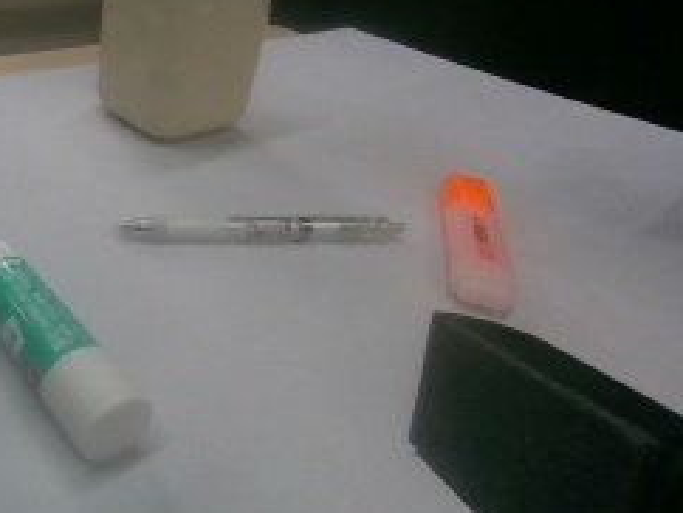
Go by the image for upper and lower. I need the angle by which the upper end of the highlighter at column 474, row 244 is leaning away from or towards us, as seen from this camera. 58 degrees away.
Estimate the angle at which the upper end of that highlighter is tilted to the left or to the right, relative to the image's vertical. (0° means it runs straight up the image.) 11 degrees left.
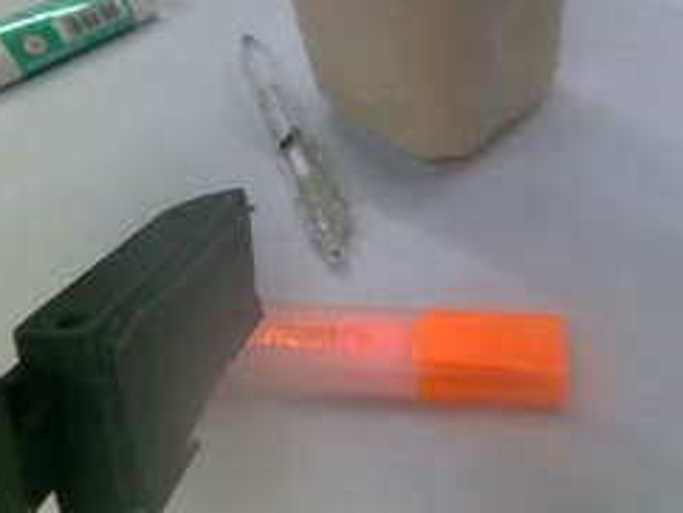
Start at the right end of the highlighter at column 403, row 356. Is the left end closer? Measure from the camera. No.
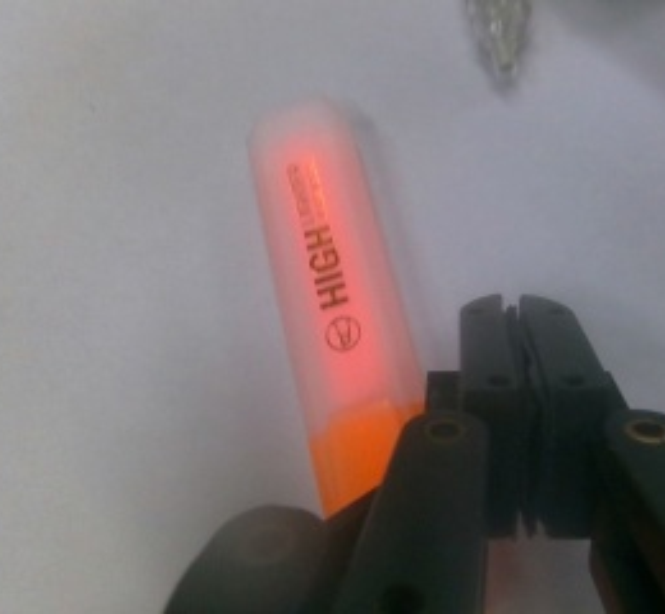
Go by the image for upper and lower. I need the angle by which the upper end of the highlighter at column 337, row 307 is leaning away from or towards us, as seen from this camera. 27 degrees away.
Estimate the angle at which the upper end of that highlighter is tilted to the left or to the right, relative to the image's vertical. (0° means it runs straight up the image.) 10 degrees left.
